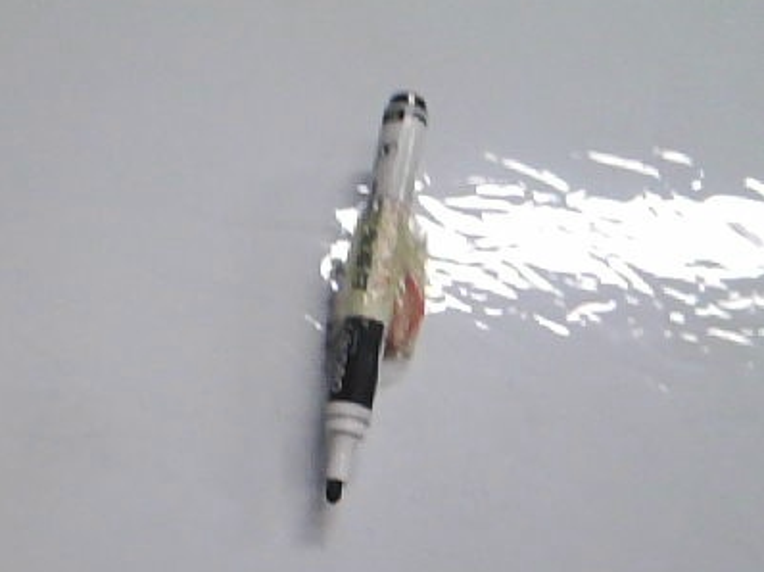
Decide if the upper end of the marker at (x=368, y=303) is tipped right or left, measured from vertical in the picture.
right
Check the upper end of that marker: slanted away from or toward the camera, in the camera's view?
away from the camera
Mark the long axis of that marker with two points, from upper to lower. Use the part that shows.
(x=412, y=92) and (x=327, y=501)
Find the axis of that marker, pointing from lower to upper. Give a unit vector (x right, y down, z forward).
[0.18, -0.90, 0.39]
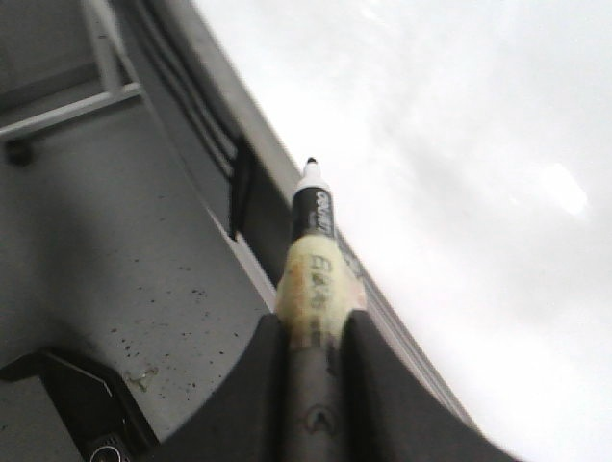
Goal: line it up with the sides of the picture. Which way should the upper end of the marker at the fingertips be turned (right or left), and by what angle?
0 degrees
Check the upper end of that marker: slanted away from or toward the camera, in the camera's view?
away from the camera
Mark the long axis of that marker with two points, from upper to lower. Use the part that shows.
(x=314, y=158) and (x=314, y=461)
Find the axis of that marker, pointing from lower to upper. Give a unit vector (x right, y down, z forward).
[0.02, -0.56, 0.83]
